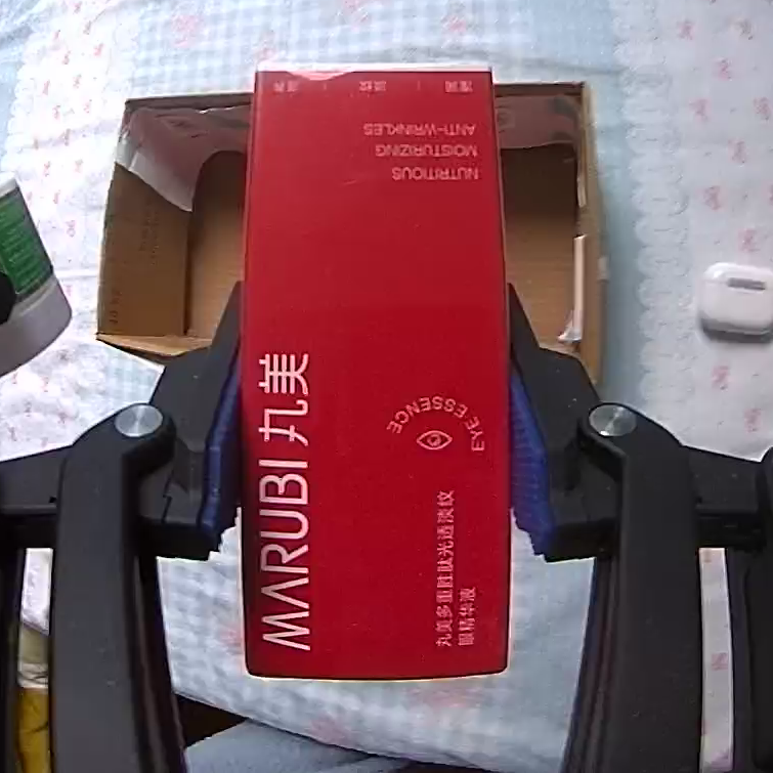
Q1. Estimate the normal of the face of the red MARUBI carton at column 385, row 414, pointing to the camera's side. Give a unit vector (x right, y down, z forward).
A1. x=0.03, y=0.01, z=-1.00

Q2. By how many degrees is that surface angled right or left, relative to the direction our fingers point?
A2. 0 degrees.

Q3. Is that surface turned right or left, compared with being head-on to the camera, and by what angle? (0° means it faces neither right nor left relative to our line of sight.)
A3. 1 degree right.

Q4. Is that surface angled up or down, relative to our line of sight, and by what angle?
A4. 3 degrees down.

